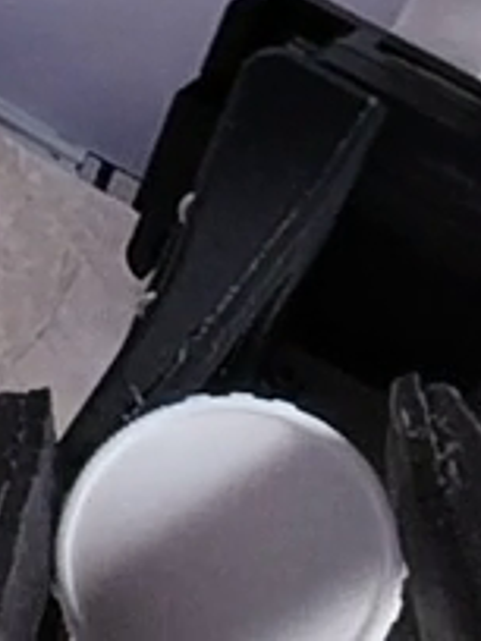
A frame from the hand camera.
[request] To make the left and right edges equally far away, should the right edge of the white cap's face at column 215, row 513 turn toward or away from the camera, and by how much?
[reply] turn it 5° toward the camera
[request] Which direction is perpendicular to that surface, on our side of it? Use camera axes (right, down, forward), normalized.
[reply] (0.11, -0.18, -0.98)
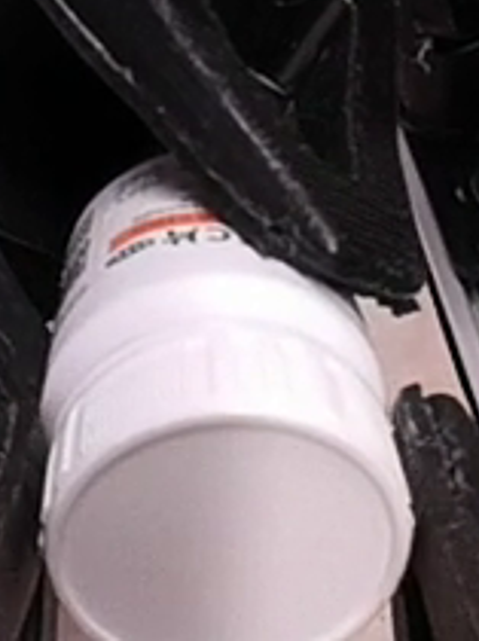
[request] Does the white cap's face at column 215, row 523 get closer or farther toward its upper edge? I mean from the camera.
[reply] closer
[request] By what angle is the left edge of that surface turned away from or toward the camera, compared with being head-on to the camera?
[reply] 2° toward
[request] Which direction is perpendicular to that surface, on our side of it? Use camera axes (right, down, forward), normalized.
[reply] (0.06, 0.38, -0.92)
